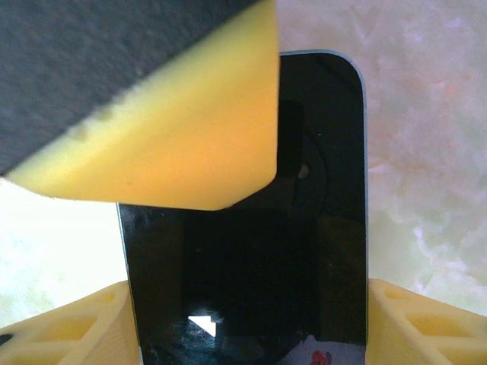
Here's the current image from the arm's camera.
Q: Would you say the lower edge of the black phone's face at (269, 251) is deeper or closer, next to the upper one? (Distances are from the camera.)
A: Deeper
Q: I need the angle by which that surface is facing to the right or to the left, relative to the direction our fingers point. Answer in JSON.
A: {"direction": "right", "degrees": 1}
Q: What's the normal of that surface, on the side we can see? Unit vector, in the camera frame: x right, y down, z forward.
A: [-0.01, 0.11, -0.99]
